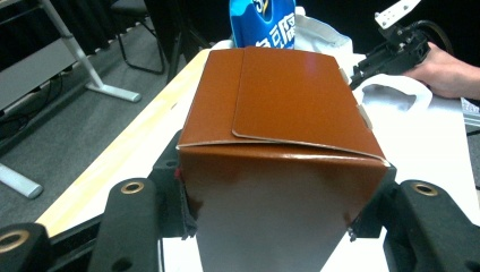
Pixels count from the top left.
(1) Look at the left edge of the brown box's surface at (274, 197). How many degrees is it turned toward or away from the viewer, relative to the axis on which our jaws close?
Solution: Away by 3 degrees
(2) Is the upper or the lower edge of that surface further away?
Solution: Lower
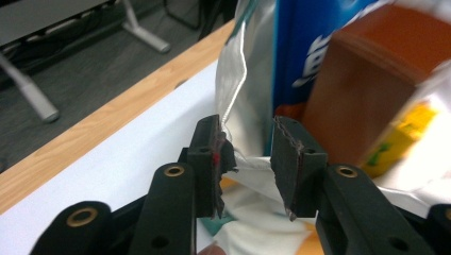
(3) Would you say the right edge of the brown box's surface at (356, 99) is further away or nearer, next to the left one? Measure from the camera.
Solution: Nearer
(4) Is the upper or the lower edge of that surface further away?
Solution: Lower
